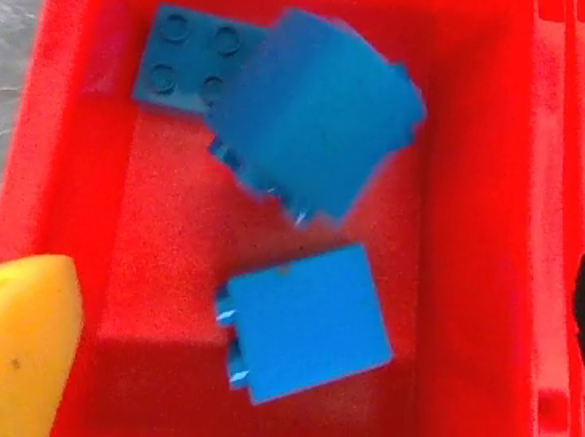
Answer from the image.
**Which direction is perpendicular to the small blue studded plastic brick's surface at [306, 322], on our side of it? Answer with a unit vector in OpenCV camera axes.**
[0.08, -0.02, -1.00]

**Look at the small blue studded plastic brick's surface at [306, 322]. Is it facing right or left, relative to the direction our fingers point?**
right

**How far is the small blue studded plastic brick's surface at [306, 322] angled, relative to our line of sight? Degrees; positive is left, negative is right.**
-6

